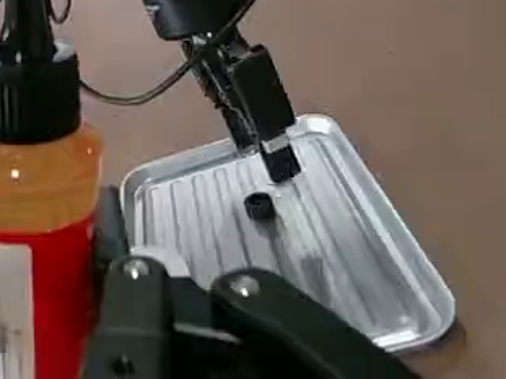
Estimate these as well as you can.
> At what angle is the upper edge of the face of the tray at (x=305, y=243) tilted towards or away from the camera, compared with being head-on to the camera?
50° away from the camera
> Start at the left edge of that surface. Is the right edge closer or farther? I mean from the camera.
Closer
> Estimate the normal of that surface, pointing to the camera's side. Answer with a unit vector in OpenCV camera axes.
x=-0.28, y=-0.79, z=-0.55
